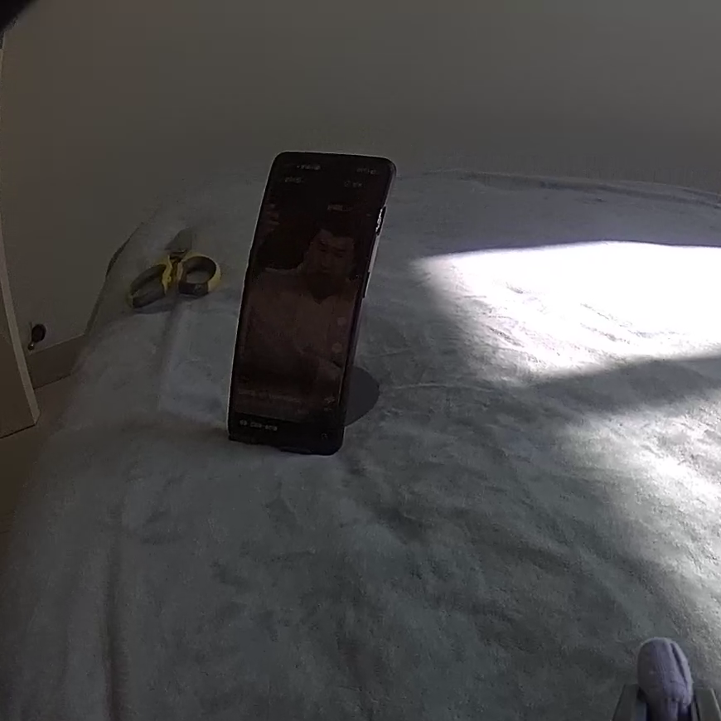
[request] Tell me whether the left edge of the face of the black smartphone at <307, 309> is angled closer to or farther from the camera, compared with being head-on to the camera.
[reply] farther
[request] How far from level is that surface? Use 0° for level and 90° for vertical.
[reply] 68°
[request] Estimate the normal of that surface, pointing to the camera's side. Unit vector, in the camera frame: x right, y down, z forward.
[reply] (-0.32, 0.09, -0.94)
